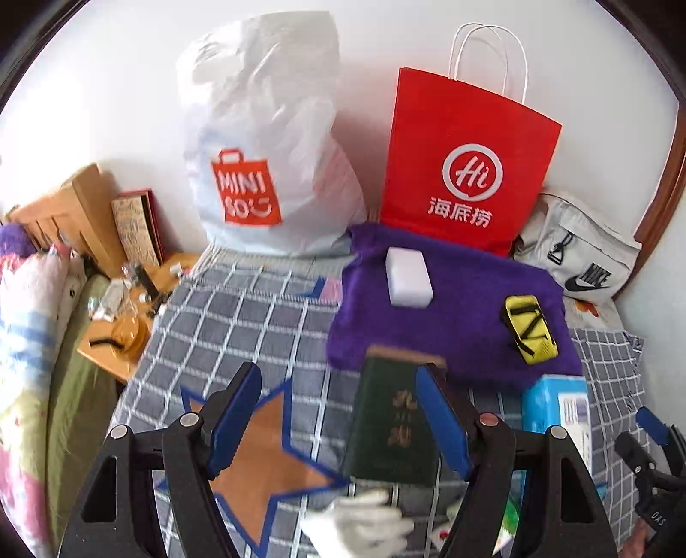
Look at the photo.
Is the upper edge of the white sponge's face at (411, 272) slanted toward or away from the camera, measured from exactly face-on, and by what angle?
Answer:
44° away
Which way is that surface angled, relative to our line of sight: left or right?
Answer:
right
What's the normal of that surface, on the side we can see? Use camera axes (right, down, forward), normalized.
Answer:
x=0.08, y=-0.65, z=-0.76
